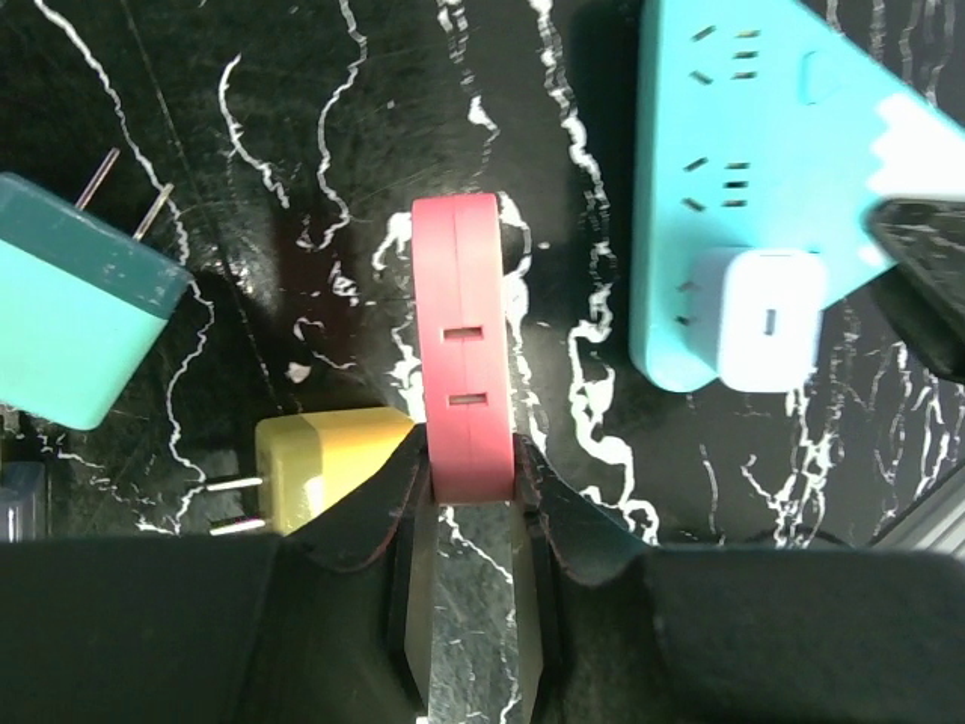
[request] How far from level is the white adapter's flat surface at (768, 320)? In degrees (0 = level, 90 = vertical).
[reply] 38 degrees
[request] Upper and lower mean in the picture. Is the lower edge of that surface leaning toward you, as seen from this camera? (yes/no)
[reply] no
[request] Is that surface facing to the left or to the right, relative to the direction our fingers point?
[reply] to the left
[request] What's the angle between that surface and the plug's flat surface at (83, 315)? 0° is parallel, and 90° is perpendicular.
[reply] 37 degrees
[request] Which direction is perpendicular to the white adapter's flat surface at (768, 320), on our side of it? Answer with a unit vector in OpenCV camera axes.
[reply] [-0.14, 0.22, -0.96]
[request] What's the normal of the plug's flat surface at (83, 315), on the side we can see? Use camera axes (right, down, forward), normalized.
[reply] [0.49, 0.23, -0.84]
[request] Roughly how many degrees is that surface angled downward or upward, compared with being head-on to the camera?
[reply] downward by 10 degrees
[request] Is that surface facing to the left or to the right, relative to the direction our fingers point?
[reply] to the right
